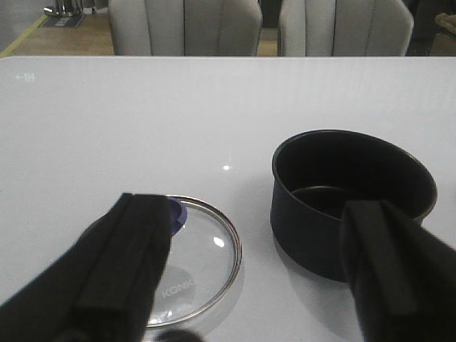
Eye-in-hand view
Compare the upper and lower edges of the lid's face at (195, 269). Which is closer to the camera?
the lower edge
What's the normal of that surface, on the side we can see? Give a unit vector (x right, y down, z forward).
x=0.02, y=-0.80, z=-0.60
